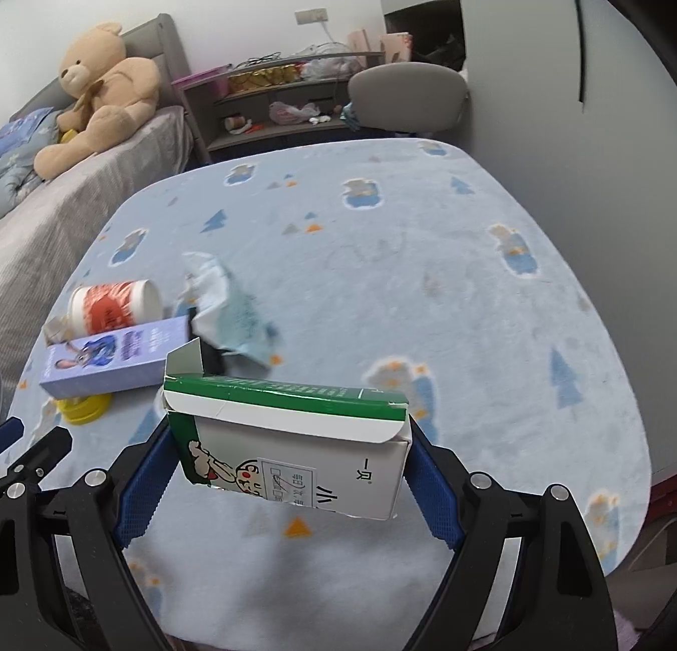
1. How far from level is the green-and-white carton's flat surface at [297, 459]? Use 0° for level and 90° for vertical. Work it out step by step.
Normal (right, down, forward): (-0.11, 0.29, -0.95)
Up: (-0.07, -0.61, -0.79)
Result: 55°
